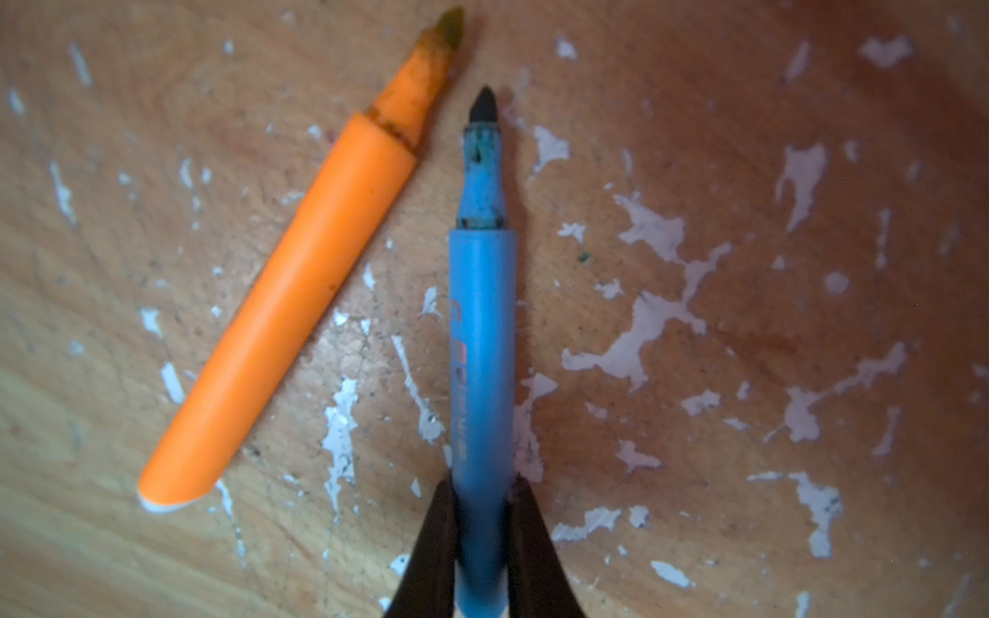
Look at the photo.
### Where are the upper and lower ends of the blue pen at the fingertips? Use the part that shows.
x=484, y=86 and x=480, y=617

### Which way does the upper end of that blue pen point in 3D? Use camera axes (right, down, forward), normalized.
(0.01, -0.98, -0.18)

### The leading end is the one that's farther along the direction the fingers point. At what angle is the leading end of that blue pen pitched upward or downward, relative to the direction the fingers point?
Up by 72 degrees

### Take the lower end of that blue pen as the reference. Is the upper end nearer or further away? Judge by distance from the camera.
Nearer

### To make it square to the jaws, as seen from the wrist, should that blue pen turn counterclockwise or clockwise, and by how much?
0 degrees

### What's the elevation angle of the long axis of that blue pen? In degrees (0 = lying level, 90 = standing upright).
4 degrees

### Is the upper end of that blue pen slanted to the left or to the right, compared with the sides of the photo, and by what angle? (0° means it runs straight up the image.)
0 degrees

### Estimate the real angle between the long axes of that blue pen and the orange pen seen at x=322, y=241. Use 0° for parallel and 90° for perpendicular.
36 degrees

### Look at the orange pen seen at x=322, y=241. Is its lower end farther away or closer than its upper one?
Farther away

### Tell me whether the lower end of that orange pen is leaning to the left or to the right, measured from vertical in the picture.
Left

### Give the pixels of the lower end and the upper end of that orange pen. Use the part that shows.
x=158, y=512 and x=463, y=10

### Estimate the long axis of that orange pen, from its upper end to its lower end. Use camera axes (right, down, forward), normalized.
(-0.59, 0.80, 0.12)

